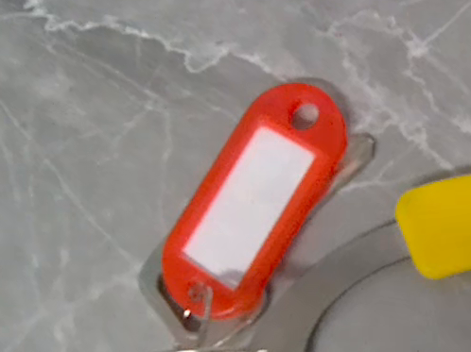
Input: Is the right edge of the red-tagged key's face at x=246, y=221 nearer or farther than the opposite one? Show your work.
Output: Normal (right, down, forward): (-0.38, -0.34, -0.86)
Result: Nearer.
